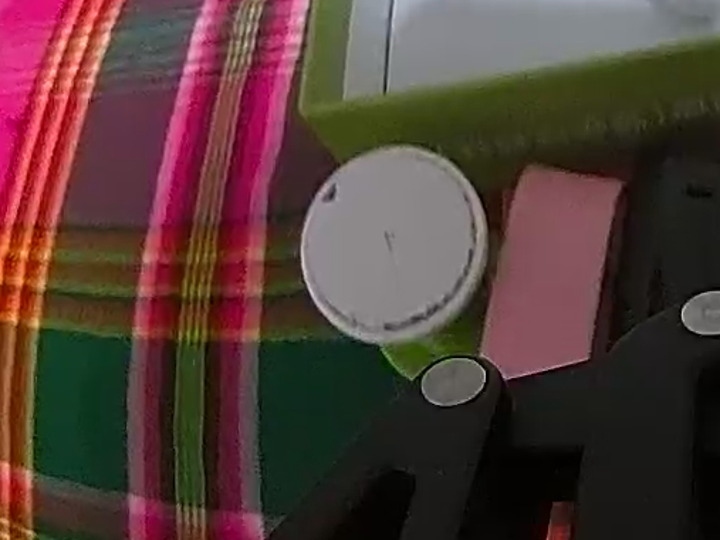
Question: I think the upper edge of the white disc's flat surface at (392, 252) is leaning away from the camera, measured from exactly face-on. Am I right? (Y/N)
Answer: Y

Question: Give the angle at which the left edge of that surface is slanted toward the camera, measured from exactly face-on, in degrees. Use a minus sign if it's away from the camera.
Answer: -24

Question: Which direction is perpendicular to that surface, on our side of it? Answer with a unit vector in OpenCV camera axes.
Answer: [-0.40, -0.38, -0.83]

